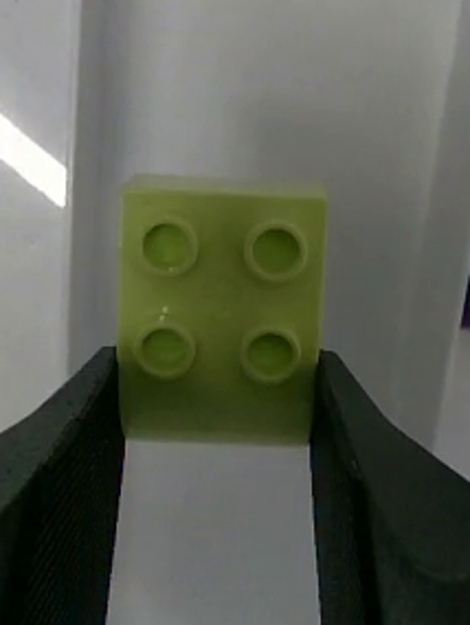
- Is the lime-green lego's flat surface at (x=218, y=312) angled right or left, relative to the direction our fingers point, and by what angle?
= 0 degrees
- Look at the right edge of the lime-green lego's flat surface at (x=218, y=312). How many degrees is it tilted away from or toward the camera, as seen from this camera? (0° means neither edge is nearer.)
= toward by 3 degrees
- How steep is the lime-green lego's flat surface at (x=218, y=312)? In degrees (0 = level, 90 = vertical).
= 6 degrees
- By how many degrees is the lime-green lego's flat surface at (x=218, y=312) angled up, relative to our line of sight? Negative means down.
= -15
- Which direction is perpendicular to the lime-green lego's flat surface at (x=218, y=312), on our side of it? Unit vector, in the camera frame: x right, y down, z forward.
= x=-0.04, y=0.27, z=-0.96
